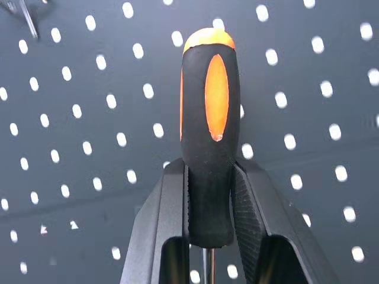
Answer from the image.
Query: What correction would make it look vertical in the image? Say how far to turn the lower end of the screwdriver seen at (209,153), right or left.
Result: 0 degrees
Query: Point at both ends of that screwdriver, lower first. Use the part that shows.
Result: (208,283) and (209,28)
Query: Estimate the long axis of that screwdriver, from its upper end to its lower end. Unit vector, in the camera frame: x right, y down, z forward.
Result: (0.00, 1.00, 0.05)
